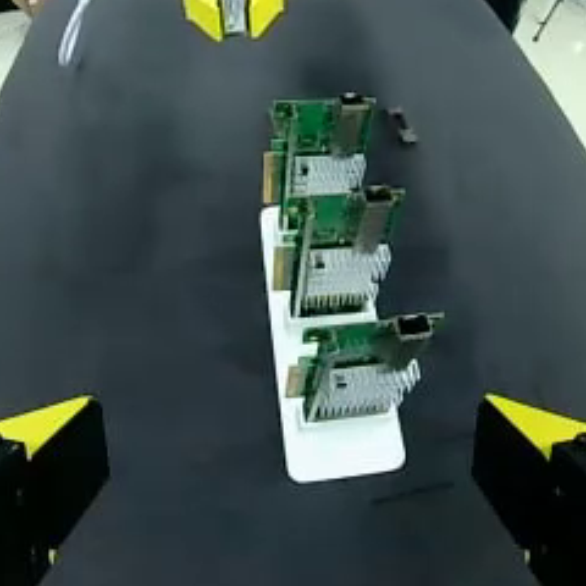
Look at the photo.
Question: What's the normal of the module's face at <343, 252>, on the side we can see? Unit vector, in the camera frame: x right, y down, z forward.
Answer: [-0.05, 0.85, -0.52]

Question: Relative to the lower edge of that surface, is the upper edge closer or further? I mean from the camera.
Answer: closer

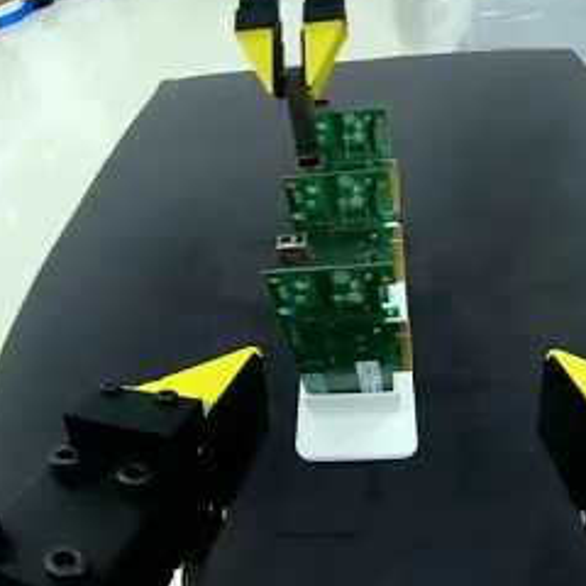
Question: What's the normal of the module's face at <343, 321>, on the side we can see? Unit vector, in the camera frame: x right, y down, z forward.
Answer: [-0.07, 0.73, -0.68]

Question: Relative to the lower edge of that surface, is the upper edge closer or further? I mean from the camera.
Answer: closer

